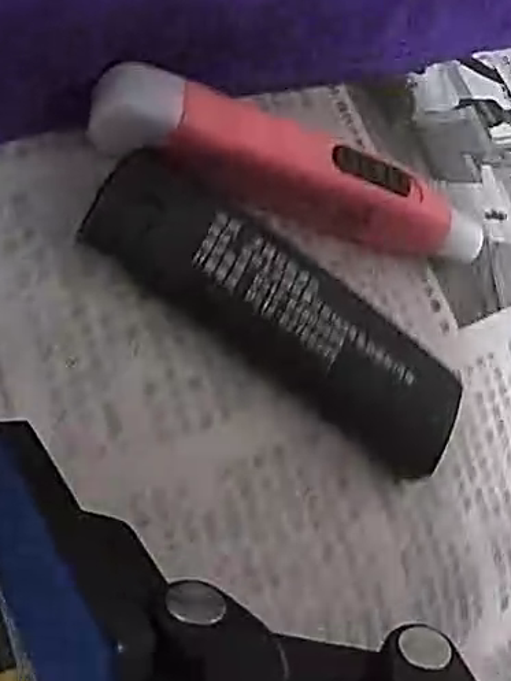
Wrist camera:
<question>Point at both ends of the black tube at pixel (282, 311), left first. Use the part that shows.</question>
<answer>(102, 188) and (452, 441)</answer>
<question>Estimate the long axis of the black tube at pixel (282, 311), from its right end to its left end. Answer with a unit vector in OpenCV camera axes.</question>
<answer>(-0.80, -0.54, -0.25)</answer>
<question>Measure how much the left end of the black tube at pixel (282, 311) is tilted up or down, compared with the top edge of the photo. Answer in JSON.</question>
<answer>{"direction": "up", "degrees": 36}</answer>
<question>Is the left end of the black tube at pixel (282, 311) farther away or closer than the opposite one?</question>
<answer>closer</answer>
